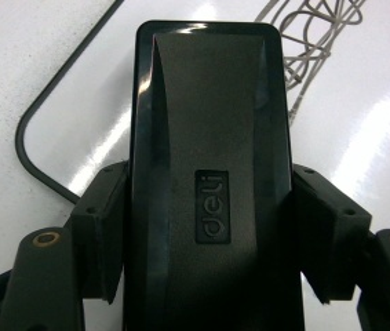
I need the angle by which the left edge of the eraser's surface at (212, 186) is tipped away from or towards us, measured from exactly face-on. 8° towards us
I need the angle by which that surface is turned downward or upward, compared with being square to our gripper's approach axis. 31° upward
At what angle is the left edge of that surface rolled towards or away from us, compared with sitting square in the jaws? 2° towards us
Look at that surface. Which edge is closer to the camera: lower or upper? The lower edge
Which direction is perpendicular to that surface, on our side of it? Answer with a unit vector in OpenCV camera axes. (0.08, -0.24, -0.97)
